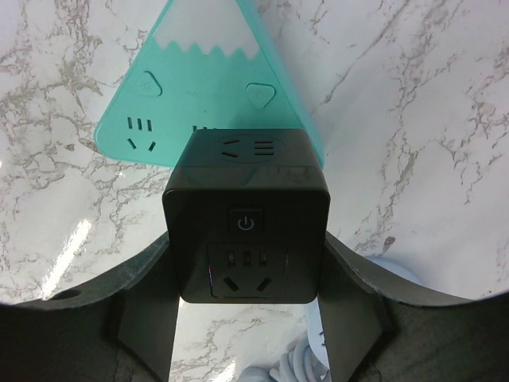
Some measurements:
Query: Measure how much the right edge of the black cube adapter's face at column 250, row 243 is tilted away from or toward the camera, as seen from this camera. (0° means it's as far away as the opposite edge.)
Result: toward the camera by 1°
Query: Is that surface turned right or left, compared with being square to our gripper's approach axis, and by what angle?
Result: left by 1°
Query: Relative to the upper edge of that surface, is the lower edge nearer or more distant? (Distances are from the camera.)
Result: more distant
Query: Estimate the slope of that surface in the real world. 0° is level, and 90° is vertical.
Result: 11°
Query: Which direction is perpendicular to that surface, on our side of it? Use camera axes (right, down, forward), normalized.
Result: (0.00, 0.50, -0.87)
